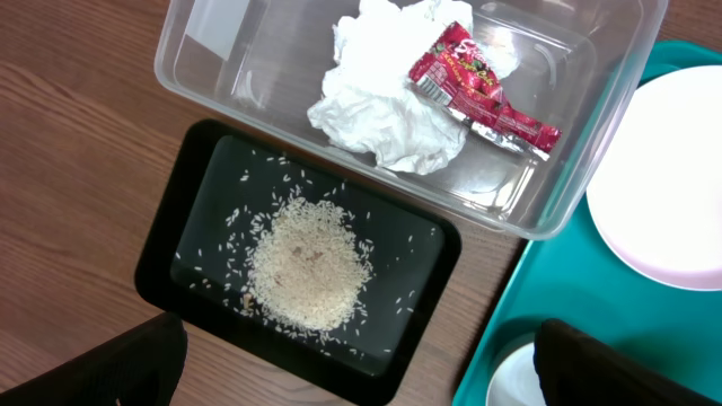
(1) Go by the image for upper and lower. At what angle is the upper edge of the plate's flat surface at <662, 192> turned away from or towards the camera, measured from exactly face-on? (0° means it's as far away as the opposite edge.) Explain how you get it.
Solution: Normal (right, down, forward): [-0.11, 0.05, -0.99]
Result: towards by 2°
